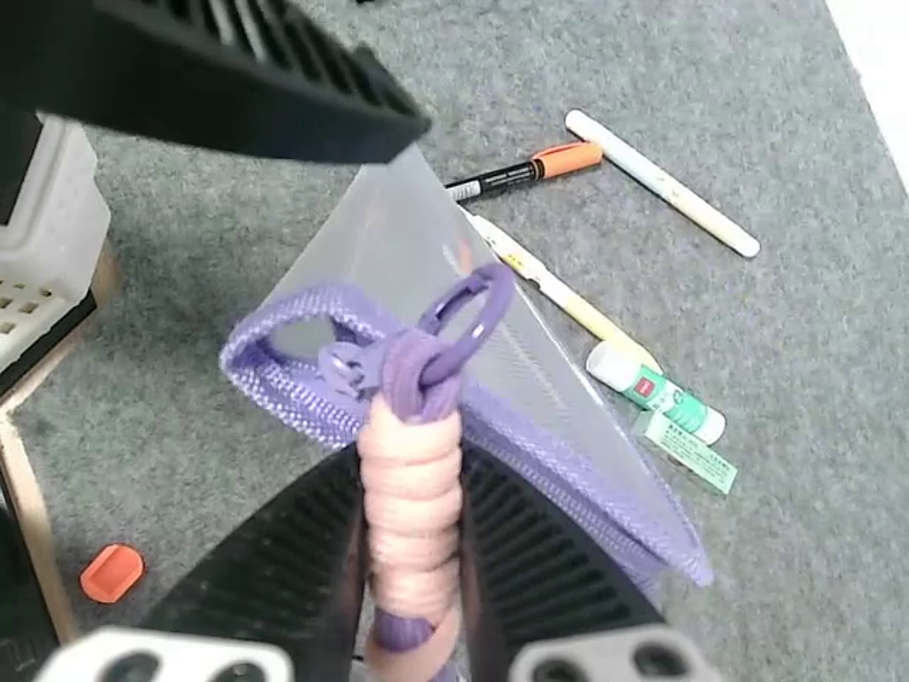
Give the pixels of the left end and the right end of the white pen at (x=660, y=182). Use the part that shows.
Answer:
(x=568, y=113) and (x=756, y=253)
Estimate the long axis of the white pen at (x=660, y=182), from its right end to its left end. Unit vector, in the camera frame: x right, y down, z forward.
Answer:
[-0.83, -0.53, -0.17]
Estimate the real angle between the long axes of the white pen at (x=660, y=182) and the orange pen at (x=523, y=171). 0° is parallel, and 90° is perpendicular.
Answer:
54 degrees.
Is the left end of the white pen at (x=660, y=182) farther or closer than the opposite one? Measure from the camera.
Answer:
Closer.
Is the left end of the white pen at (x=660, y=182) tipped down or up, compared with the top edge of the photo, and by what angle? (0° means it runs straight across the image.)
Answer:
Up by 37 degrees.
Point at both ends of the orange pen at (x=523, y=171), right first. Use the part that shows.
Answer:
(x=601, y=147) and (x=448, y=195)
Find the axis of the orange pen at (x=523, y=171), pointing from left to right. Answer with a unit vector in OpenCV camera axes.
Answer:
[0.87, -0.36, 0.33]
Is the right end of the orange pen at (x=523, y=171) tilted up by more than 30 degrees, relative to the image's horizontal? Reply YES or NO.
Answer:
NO
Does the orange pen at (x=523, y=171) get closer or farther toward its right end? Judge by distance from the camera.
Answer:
Farther.
